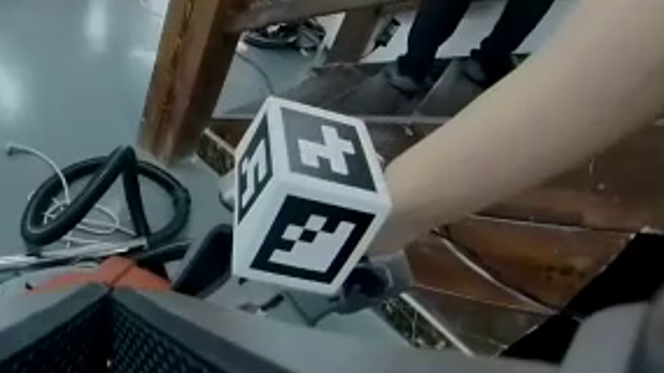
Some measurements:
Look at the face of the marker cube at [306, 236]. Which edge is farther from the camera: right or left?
the right edge

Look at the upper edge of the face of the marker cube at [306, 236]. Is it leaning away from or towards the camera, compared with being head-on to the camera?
towards

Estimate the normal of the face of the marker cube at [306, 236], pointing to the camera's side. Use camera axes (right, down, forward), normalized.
x=0.31, y=0.53, z=-0.79

